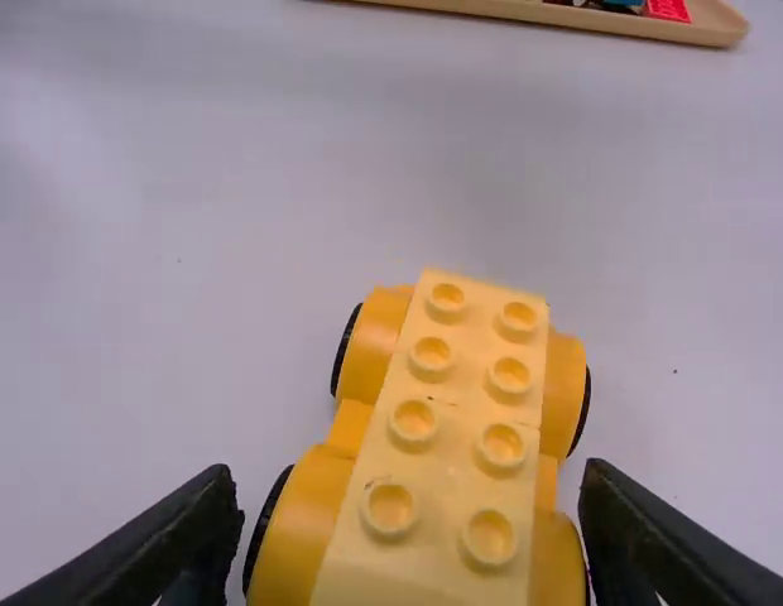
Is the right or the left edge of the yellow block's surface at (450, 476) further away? Right.
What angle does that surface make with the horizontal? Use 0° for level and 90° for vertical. 1°.
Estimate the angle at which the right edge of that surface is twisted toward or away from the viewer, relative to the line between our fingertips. Away by 8°.
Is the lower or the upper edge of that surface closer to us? Lower.
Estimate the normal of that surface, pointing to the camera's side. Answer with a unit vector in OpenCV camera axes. [0.10, -0.68, -0.72]
